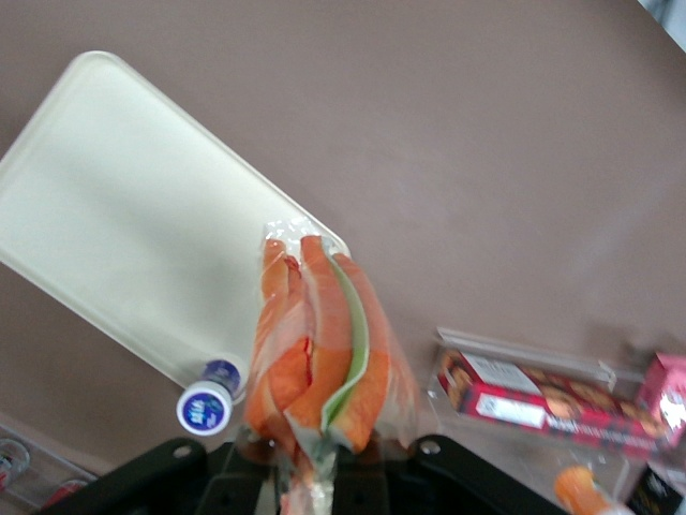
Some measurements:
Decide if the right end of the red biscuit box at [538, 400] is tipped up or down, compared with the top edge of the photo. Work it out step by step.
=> Ends: right [664, 436]; left [437, 372]
Result: Down.
